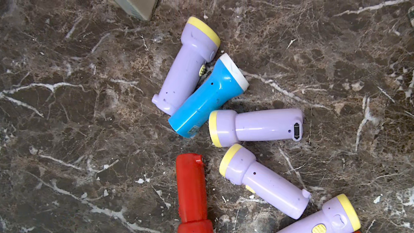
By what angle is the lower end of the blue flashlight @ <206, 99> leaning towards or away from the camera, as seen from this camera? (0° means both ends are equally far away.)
13 degrees away from the camera.
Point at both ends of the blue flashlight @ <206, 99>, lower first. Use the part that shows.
<176, 132> and <237, 67>
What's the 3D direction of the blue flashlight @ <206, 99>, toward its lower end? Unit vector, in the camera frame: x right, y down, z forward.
[-0.69, 0.67, 0.26]
